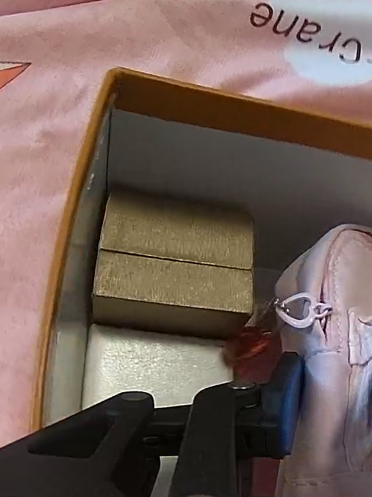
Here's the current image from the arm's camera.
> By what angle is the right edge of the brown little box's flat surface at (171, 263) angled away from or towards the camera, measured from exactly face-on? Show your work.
Normal (right, down, forward): [0.19, -0.39, -0.90]
Result: 10° away from the camera
